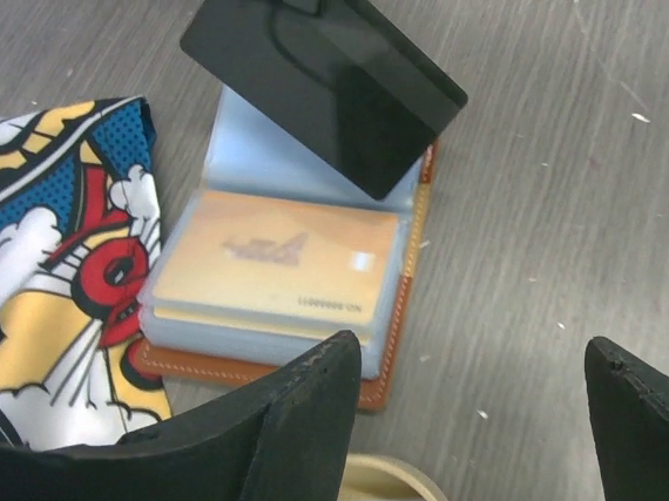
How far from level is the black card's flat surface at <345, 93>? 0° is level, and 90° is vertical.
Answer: 45 degrees
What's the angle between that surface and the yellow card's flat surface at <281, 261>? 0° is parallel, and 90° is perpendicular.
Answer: 57 degrees
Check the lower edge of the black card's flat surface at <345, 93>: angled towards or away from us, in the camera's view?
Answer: away
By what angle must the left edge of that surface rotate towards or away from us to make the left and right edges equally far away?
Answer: turn it towards us by 10 degrees
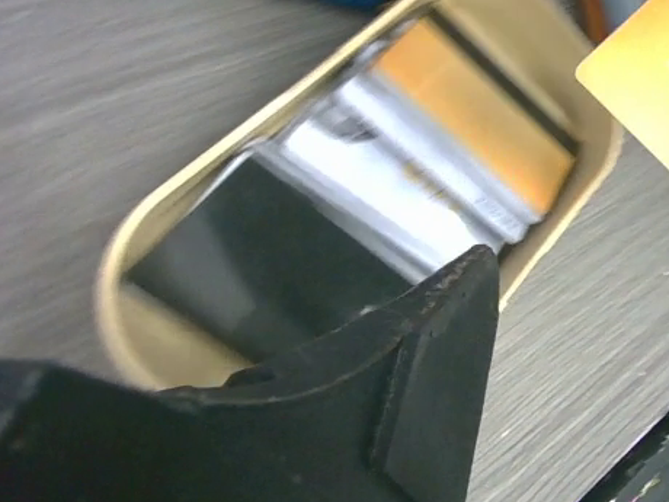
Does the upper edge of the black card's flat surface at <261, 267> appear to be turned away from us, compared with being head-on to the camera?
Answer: no
